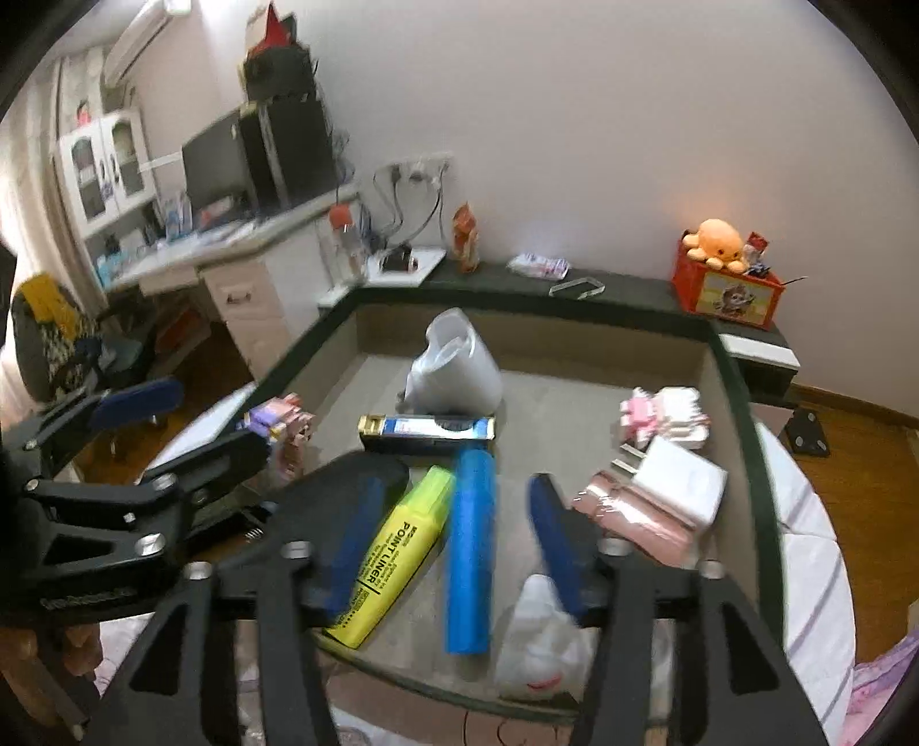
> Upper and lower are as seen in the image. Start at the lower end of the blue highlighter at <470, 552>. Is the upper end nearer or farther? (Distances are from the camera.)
Farther.
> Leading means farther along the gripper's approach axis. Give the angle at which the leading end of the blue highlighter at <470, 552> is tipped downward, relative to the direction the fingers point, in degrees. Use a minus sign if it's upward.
-29
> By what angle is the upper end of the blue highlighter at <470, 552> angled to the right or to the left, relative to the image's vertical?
Right by 2 degrees.
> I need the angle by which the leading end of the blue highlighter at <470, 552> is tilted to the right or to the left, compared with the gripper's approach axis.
Right by 4 degrees.
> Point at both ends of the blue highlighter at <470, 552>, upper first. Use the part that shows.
<474, 448> and <466, 654>
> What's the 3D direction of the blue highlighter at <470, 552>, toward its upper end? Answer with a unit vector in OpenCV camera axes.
(0.04, -0.65, 0.76)
